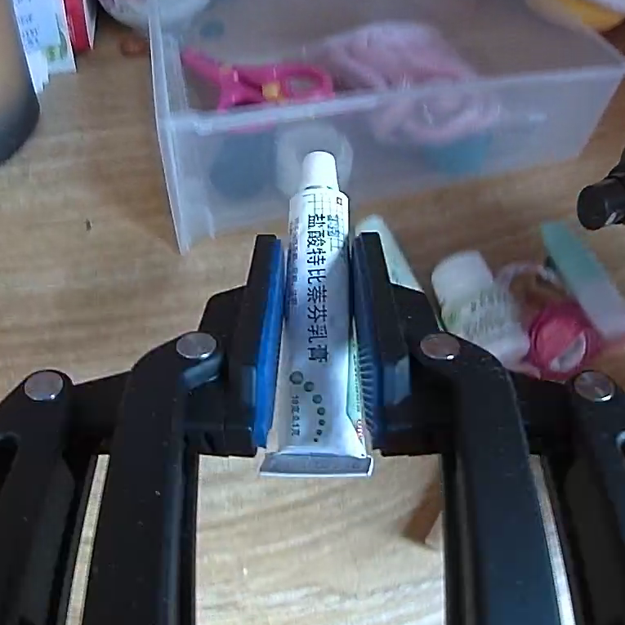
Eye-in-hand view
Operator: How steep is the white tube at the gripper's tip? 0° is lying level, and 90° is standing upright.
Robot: 2°
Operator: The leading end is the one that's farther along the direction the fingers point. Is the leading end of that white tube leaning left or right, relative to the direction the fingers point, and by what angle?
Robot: 1° right
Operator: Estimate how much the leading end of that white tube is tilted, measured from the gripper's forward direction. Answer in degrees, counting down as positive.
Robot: -27
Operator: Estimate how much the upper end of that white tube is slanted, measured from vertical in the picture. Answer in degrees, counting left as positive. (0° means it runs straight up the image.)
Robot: -1
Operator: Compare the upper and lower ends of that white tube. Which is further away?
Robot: Upper
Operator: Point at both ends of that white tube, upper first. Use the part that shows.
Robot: [320, 152] and [316, 477]
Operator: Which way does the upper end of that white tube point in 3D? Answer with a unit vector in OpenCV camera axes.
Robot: x=0.02, y=-0.90, z=0.45
